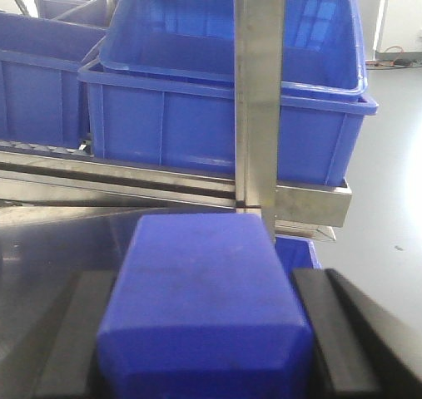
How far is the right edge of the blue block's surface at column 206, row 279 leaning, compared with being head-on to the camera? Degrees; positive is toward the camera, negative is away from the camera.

4

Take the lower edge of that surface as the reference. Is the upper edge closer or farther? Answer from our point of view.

farther

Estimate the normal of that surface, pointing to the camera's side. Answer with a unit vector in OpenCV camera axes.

x=-0.03, y=-0.92, z=-0.39

